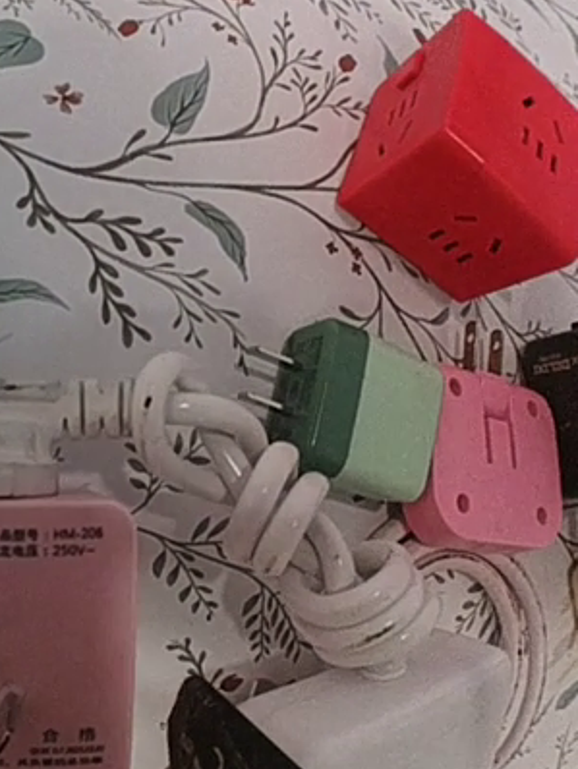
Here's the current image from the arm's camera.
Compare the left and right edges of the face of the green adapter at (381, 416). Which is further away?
The right edge
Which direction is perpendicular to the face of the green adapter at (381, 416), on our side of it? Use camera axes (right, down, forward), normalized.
[0.49, -0.09, -0.87]
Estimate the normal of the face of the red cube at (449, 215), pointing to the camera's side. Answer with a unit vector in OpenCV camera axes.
[-0.42, 0.83, -0.36]
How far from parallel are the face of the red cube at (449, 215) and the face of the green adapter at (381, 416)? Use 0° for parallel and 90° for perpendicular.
88°
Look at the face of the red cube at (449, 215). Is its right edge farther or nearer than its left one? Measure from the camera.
Nearer
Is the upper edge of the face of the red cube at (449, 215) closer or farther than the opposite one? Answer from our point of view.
Closer
